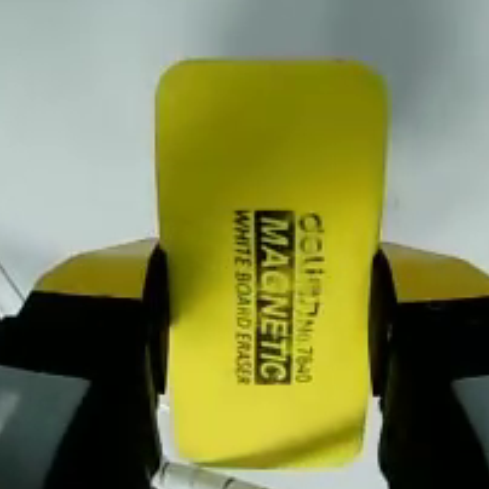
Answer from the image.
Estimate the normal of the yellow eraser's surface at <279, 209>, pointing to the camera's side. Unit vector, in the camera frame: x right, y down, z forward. x=-0.02, y=0.16, z=-0.99
